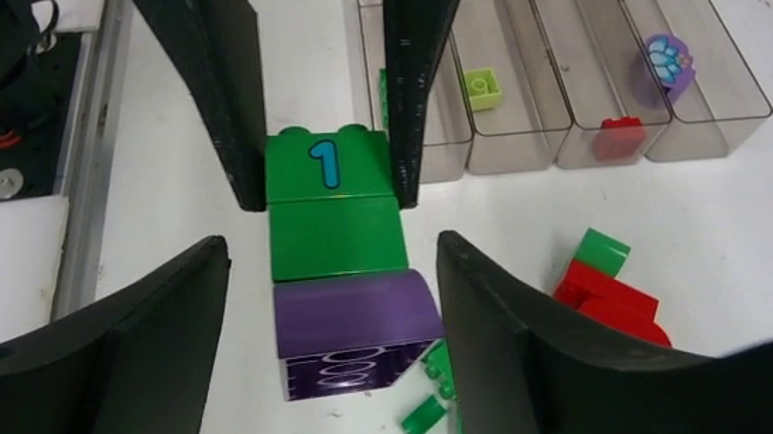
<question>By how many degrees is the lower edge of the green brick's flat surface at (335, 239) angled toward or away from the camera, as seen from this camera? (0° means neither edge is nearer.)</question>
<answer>toward by 23°</answer>
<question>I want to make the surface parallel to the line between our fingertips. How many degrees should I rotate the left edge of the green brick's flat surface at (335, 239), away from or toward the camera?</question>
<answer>turn it away from the camera by 3°</answer>
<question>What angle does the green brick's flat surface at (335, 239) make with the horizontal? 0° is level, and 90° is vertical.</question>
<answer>5°</answer>
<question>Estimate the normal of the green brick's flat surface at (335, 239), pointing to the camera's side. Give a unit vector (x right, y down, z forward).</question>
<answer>(0.10, -0.43, -0.90)</answer>
